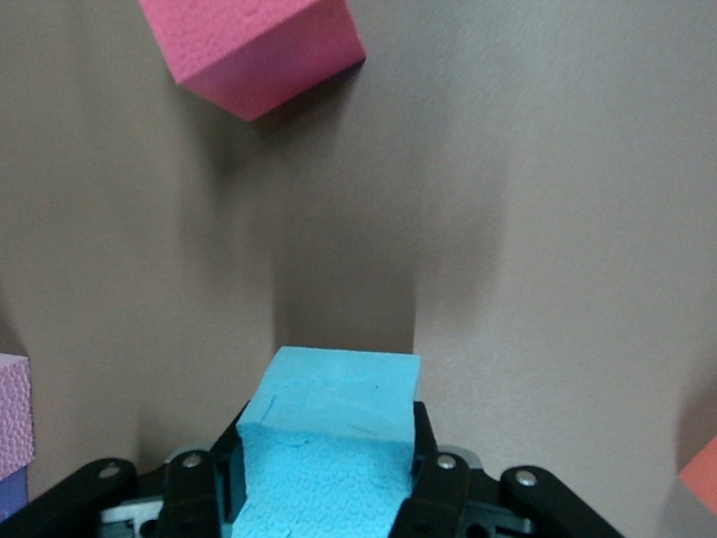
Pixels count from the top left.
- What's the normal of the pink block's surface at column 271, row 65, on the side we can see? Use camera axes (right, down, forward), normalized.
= x=0.42, y=0.91, z=0.04
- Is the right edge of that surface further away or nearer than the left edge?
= further away
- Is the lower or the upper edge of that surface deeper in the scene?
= lower
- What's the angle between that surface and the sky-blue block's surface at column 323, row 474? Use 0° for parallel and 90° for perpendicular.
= 88°
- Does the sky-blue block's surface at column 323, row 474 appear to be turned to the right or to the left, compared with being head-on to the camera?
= left
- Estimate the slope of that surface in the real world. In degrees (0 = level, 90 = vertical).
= 3°
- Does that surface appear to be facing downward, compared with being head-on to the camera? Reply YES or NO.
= YES
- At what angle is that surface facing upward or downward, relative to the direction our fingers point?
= down by 3°
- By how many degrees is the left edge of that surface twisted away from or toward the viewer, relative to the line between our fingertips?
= away by 4°
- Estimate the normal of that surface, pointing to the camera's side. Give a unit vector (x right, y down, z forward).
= x=-0.08, y=0.13, z=-0.99
